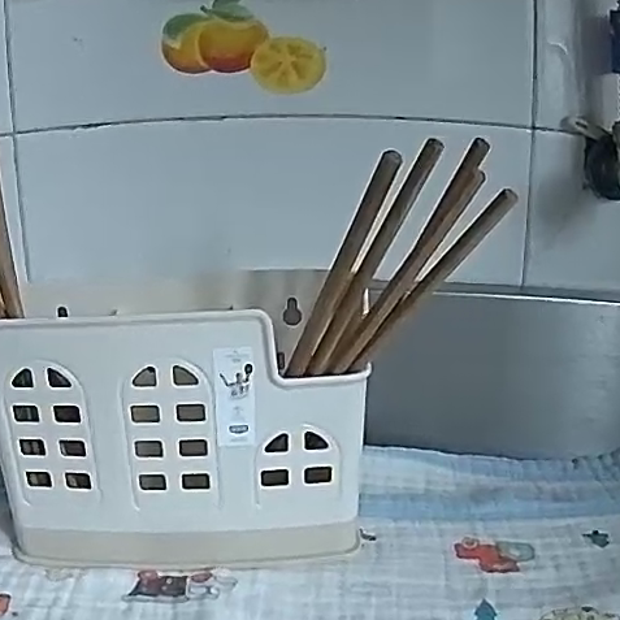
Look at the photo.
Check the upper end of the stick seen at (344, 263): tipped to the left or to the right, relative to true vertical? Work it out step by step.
Ends: upper (395, 150); lower (293, 377)
Axis, lower to upper (right, down, forward): x=0.33, y=-0.76, z=-0.56
Up: x=0.01, y=-0.95, z=-0.30
Result: To the right.
